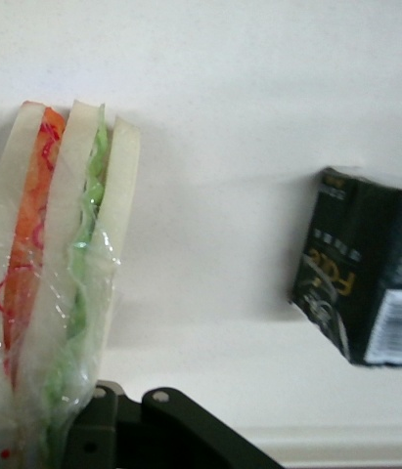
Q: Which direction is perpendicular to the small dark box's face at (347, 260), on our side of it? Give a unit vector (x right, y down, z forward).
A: [-0.93, -0.09, -0.36]
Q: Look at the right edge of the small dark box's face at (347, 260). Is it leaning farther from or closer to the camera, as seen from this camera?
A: closer
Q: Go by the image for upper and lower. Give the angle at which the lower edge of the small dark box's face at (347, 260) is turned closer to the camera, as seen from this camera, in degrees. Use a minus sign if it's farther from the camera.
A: 6
